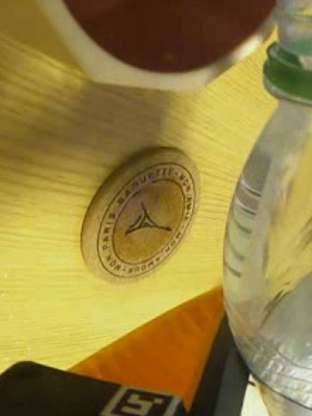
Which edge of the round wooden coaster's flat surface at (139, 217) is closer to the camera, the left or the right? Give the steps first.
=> Normal (right, down, forward): (0.72, 0.40, -0.56)
Result: the left edge
